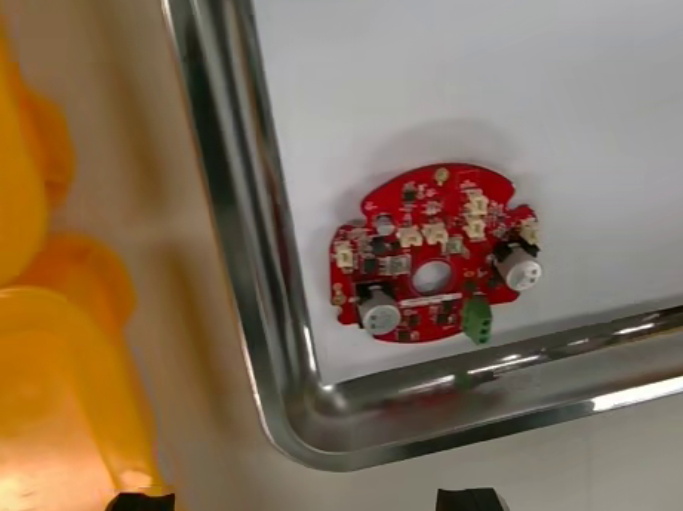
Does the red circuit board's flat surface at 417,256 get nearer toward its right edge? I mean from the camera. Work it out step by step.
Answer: Normal (right, down, forward): (0.20, 0.54, -0.82)
Result: no
